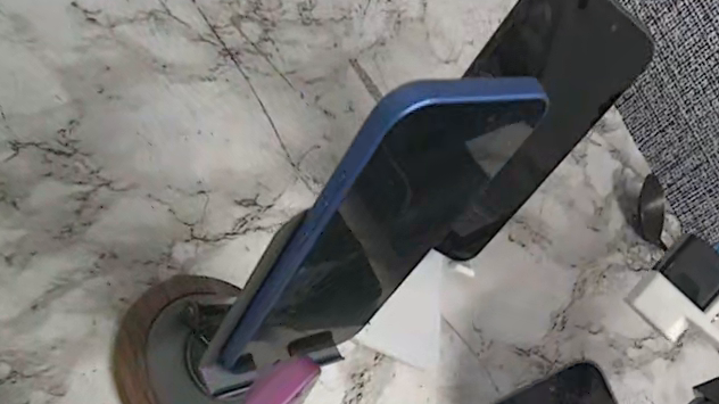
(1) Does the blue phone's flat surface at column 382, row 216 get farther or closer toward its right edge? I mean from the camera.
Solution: farther
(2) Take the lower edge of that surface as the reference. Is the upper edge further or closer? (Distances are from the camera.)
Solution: closer
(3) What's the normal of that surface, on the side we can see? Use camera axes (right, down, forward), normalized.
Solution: x=0.46, y=0.79, z=-0.41
